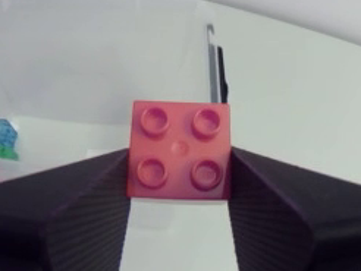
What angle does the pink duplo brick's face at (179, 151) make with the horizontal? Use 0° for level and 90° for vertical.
23°
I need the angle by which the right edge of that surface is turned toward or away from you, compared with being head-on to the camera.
0°
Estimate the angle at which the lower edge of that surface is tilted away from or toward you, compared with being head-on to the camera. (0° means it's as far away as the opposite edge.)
toward by 6°
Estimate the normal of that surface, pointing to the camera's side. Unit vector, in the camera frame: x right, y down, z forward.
[0.00, -0.16, -0.99]
